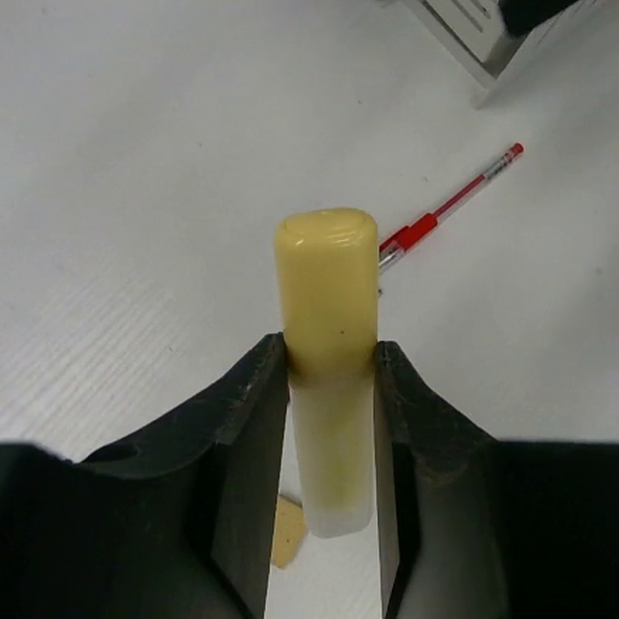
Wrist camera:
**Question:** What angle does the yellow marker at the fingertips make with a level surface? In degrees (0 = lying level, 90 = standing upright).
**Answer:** 49 degrees

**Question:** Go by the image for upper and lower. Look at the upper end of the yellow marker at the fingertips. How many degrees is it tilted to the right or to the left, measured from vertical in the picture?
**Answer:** 1 degree to the left

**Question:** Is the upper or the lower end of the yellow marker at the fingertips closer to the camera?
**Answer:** the upper end

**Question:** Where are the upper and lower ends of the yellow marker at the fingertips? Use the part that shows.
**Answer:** (328, 209) and (332, 536)

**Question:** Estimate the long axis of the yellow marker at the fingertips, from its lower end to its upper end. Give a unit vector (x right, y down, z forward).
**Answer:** x=-0.03, y=-0.76, z=-0.64

